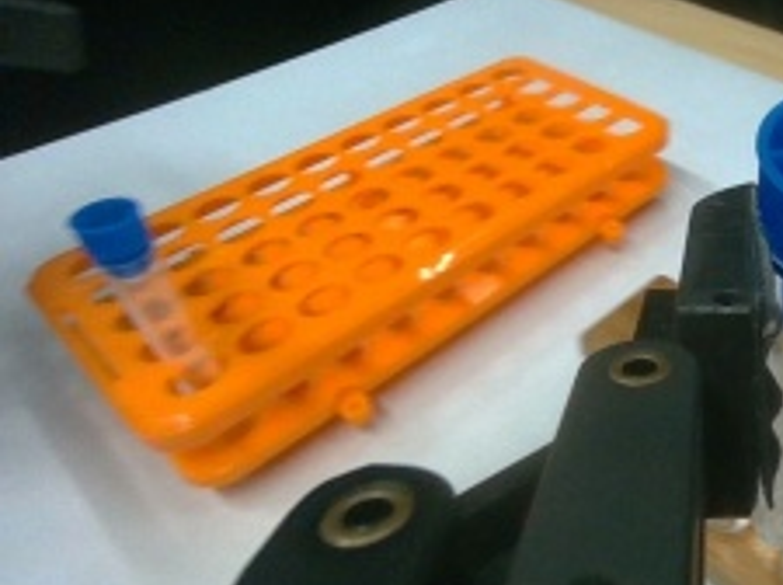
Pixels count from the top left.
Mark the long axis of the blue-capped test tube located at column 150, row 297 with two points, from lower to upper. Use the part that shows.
column 204, row 386 and column 92, row 203
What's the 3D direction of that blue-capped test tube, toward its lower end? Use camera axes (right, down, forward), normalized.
x=0.17, y=0.64, z=0.75
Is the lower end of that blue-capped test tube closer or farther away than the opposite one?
farther away
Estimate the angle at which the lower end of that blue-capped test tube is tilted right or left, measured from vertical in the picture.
32 deg right
